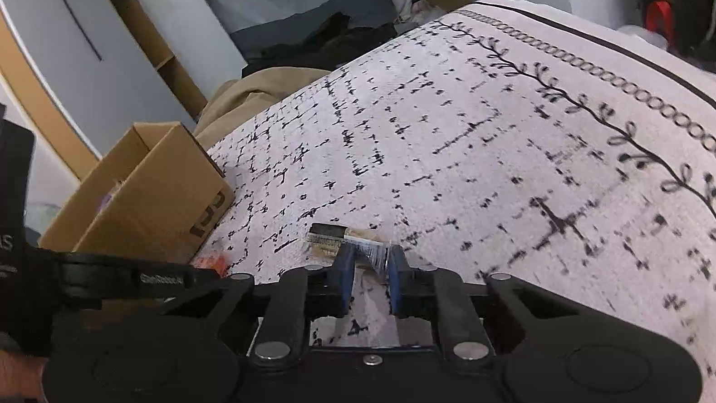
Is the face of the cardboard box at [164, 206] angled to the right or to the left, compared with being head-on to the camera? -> right
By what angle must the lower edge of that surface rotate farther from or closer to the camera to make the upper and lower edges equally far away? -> turn it closer to the camera by 7°
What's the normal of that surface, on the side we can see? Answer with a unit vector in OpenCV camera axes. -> [0.83, 0.09, -0.55]
